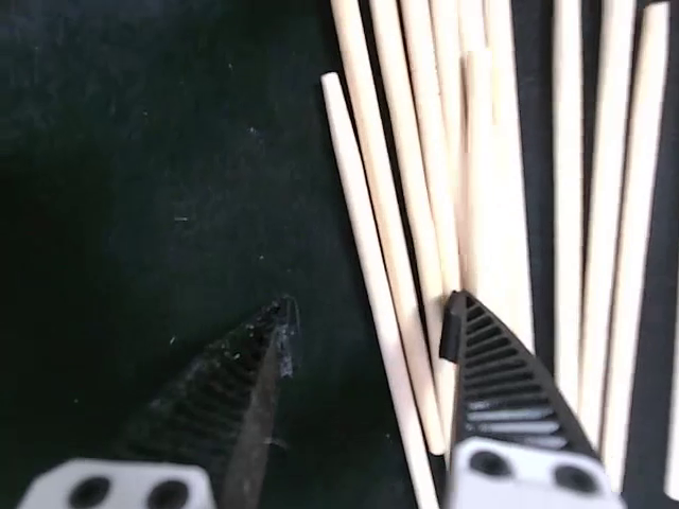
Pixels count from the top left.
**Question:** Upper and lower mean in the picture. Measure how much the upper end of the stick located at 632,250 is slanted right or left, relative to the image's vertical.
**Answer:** right by 5°

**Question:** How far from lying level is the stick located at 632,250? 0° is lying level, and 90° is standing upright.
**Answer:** 1°

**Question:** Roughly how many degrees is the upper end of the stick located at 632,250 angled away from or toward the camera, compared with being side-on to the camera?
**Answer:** toward the camera by 18°

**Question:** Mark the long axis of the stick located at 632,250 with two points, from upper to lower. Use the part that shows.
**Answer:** 653,3 and 607,488

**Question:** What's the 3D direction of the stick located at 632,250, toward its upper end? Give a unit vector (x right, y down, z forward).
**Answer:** [-0.06, -0.96, -0.28]

